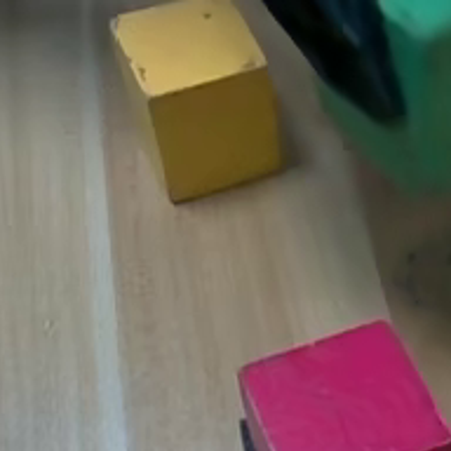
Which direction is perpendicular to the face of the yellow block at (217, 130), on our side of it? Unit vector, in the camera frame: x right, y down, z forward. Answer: [0.32, 0.44, -0.84]
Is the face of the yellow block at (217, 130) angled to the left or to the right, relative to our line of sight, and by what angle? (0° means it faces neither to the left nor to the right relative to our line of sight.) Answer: to the right by 20 degrees
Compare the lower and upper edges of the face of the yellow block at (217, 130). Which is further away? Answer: the lower edge
